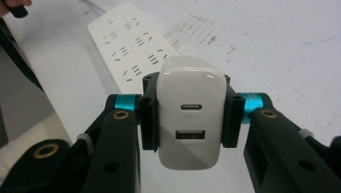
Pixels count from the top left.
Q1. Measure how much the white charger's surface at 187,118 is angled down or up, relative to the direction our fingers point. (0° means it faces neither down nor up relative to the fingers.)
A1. 0°

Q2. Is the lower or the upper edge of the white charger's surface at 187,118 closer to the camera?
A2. the upper edge

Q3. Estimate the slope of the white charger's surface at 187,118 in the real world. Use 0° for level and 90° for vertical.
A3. 45°

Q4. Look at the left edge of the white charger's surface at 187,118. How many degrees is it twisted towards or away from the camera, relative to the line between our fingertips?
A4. away from the camera by 4°

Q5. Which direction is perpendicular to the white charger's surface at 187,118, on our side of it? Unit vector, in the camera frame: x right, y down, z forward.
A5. (-0.06, 0.30, -0.95)

